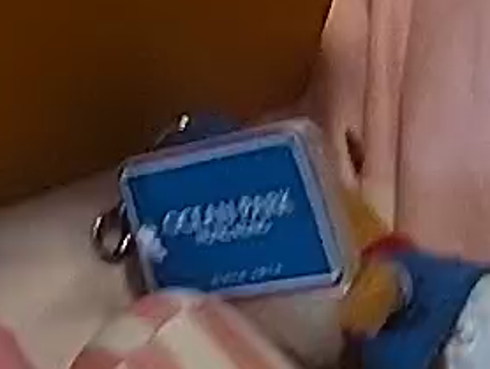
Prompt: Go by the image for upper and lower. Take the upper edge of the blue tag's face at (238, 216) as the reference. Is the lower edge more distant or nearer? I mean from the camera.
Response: More distant

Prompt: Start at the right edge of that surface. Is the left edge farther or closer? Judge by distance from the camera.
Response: Farther

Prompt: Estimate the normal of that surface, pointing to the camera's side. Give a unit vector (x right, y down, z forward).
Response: [-0.53, 0.32, -0.79]

